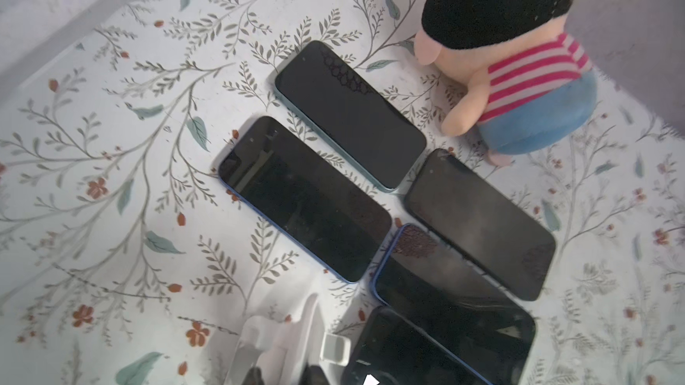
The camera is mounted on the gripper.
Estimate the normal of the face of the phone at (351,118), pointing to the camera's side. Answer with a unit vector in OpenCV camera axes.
(0.34, -0.32, -0.89)

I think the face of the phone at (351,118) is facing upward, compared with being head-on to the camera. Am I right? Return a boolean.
true

